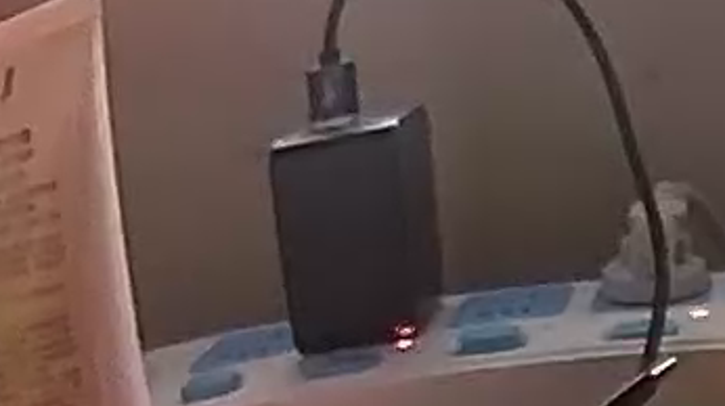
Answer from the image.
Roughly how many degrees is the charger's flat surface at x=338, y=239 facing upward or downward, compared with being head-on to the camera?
13 degrees downward
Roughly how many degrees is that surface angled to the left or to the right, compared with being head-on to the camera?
4 degrees to the left
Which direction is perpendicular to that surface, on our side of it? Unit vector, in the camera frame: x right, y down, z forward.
[-0.06, 0.19, -0.98]
